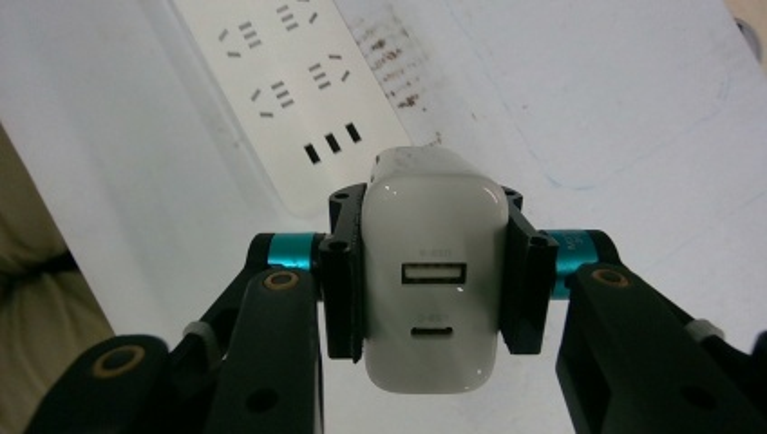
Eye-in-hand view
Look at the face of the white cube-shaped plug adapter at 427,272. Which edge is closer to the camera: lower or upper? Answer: Upper.
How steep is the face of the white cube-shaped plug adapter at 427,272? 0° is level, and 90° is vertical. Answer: 18°.
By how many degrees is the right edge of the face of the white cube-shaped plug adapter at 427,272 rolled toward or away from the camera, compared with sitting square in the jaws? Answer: 1° away.
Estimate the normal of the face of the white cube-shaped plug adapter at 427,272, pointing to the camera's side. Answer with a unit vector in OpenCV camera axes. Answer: (0.03, 0.24, -0.97)
